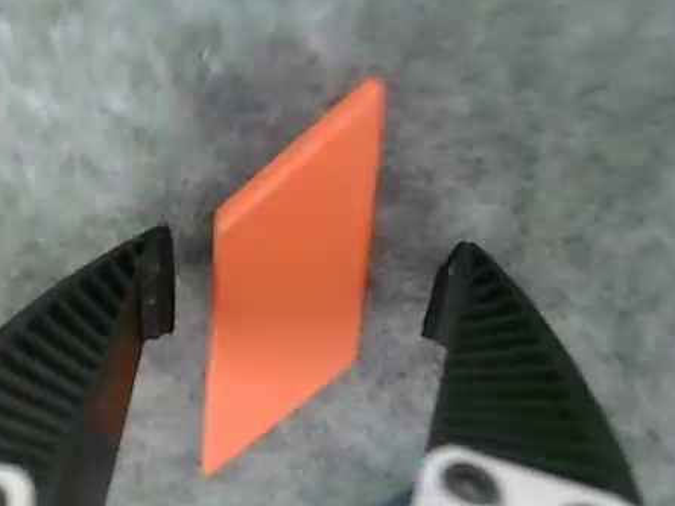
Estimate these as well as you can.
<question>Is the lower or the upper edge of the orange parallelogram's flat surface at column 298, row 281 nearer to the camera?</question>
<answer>Upper.</answer>
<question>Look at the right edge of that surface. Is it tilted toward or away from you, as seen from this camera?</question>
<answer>Away.</answer>
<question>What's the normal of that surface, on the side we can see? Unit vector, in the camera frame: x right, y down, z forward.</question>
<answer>[0.19, 0.39, -0.90]</answer>
